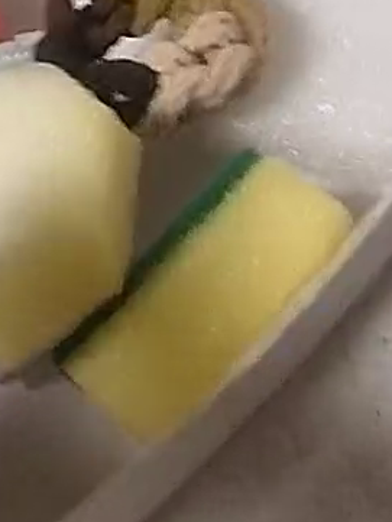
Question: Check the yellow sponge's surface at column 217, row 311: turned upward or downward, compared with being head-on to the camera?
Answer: Up

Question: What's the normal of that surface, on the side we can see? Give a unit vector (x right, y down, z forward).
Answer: x=-0.08, y=-0.23, z=-0.97

